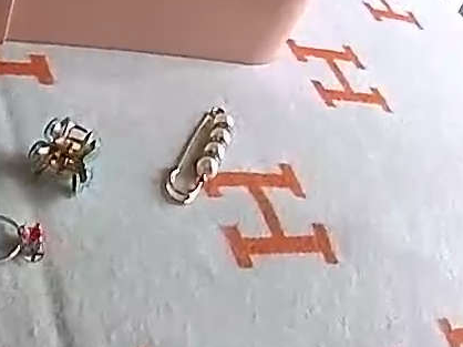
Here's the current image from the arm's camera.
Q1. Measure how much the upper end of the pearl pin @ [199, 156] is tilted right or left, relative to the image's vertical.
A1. right by 32°

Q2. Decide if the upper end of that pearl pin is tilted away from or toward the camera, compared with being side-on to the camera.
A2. away from the camera

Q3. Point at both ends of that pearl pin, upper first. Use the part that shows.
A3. [227, 110] and [170, 202]

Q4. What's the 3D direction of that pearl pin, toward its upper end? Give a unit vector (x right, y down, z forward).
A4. x=0.35, y=-0.61, z=0.71

